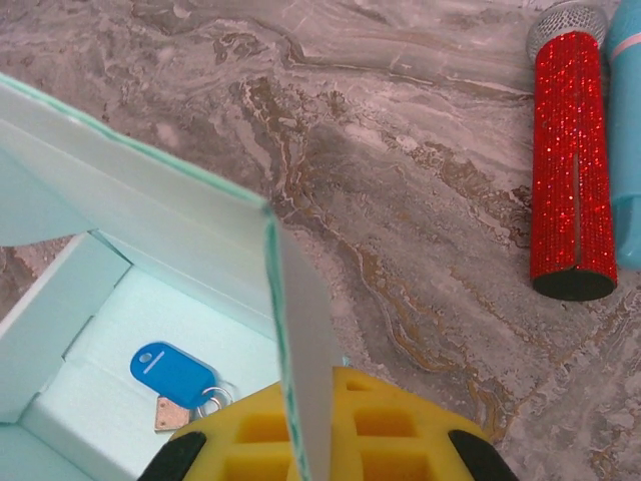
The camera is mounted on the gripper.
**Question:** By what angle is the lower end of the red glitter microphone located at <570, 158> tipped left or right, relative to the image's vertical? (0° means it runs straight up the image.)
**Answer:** right by 2 degrees

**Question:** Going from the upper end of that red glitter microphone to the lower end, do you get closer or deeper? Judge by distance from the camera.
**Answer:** closer

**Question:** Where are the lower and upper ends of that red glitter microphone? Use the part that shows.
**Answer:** <574, 300> and <565, 1>

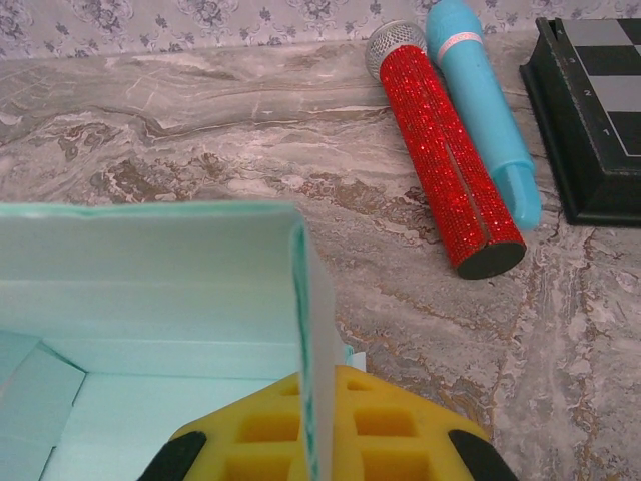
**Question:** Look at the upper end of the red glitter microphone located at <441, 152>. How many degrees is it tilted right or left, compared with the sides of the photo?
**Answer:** left by 23 degrees

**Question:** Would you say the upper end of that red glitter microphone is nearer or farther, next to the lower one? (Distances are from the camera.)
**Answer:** farther

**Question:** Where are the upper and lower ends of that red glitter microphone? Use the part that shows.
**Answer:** <385, 23> and <493, 275>

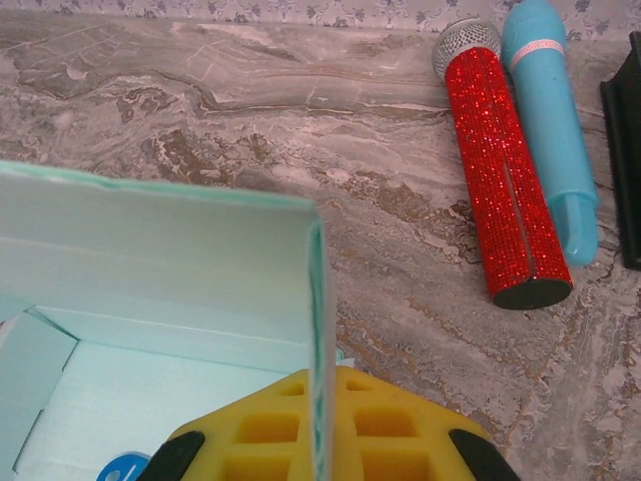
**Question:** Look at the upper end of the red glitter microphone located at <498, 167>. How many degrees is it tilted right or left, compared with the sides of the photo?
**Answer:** left by 15 degrees

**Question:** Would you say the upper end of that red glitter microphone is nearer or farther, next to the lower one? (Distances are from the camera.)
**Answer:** farther

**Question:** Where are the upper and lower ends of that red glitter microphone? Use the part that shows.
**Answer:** <458, 21> and <535, 308>

